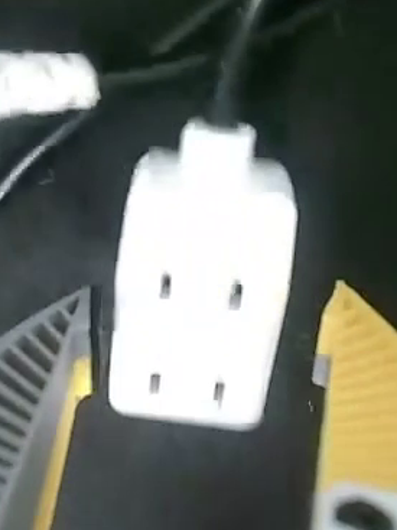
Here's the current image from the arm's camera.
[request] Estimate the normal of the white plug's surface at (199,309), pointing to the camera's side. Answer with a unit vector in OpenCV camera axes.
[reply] x=0.02, y=0.44, z=-0.90
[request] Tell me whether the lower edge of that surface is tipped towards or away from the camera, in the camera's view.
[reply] Away.
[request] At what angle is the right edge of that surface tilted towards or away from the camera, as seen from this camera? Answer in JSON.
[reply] {"direction": "away", "degrees": 2}
